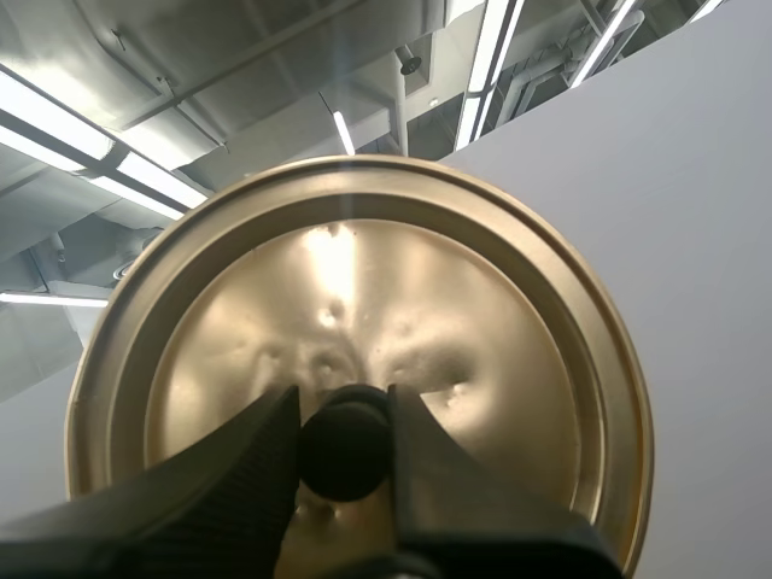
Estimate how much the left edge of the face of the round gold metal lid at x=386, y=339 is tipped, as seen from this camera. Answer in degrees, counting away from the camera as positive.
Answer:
3
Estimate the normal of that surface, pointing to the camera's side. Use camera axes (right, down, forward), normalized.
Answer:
[-0.06, -0.10, -0.99]
